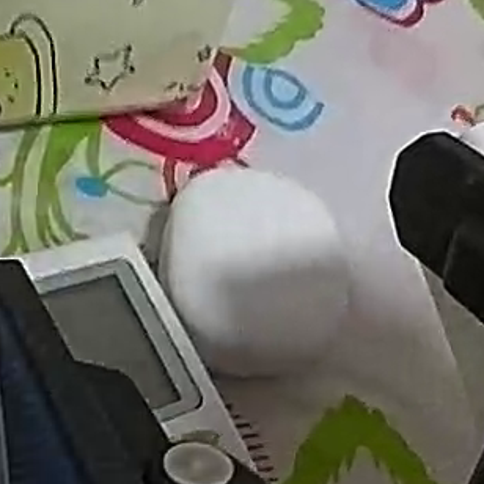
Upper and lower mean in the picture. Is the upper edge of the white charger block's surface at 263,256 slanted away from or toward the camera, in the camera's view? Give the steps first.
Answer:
Normal (right, down, forward): (0.36, -0.56, -0.75)
Result: Away from the camera
